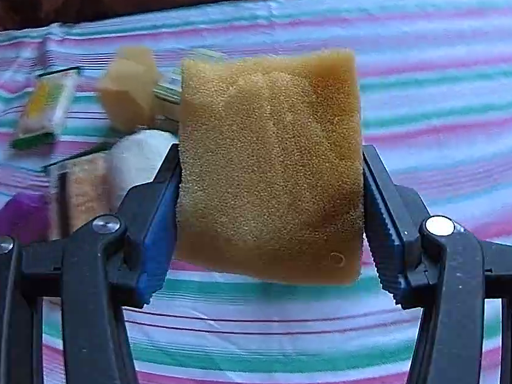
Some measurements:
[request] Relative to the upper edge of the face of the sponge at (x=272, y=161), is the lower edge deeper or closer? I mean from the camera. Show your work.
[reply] Normal (right, down, forward): [-0.02, -0.10, -0.99]
Result: Closer
